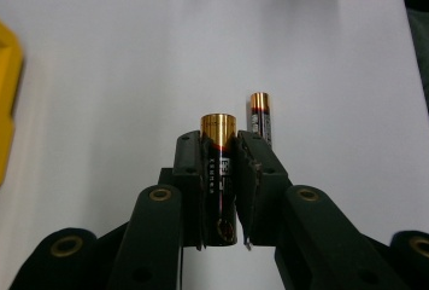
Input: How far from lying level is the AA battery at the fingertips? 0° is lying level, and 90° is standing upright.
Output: 2 degrees
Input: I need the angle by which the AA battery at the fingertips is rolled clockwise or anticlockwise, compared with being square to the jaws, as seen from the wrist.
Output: 0 degrees
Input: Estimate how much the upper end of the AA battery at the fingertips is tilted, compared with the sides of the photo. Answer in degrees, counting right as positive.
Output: -1
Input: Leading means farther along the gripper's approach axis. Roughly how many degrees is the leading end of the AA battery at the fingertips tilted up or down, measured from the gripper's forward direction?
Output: Up by 59 degrees
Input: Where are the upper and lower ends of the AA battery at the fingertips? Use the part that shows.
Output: (217, 114) and (221, 245)
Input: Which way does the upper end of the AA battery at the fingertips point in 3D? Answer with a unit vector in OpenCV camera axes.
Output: x=-0.02, y=-0.97, z=0.24
